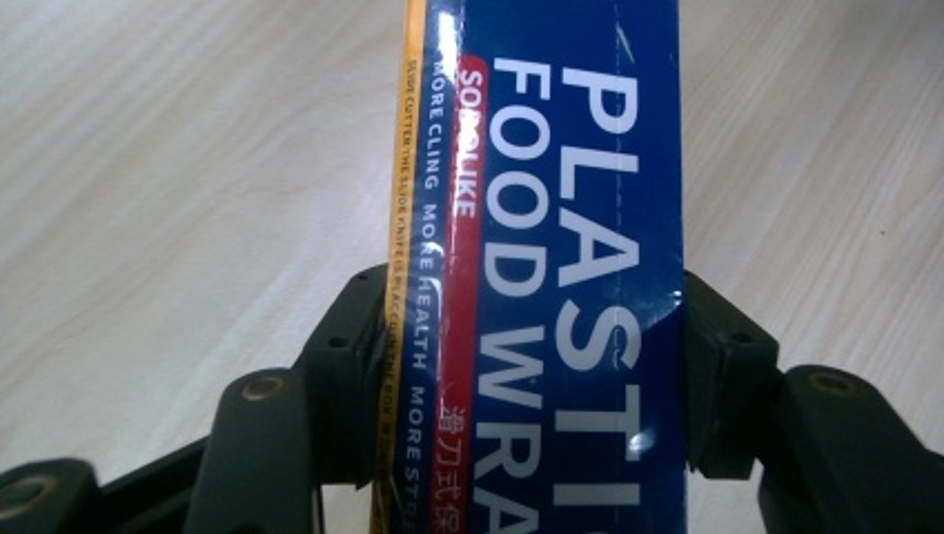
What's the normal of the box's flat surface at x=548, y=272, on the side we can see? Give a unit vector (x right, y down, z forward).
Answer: [0.12, -0.14, -0.98]
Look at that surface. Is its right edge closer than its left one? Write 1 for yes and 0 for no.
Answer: 0
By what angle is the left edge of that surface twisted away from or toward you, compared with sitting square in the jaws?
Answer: Toward by 7°
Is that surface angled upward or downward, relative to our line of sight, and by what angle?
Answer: Up by 8°
